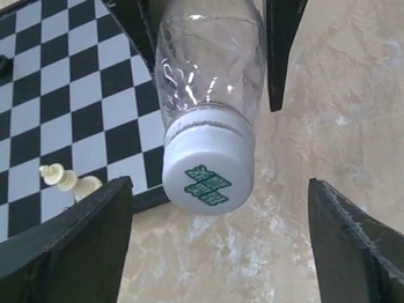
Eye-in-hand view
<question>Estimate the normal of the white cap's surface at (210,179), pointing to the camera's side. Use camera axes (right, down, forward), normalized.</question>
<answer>[-0.05, 0.58, -0.81]</answer>
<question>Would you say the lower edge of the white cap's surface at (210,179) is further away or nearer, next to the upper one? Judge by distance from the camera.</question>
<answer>further away</answer>
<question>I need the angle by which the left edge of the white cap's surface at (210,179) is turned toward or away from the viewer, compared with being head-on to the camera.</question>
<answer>away by 2°</answer>
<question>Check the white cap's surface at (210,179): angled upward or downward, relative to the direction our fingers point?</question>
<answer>up</answer>
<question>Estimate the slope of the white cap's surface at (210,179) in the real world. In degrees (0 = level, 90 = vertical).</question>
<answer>61°</answer>
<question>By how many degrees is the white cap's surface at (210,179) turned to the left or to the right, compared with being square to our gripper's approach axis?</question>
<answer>right by 1°</answer>
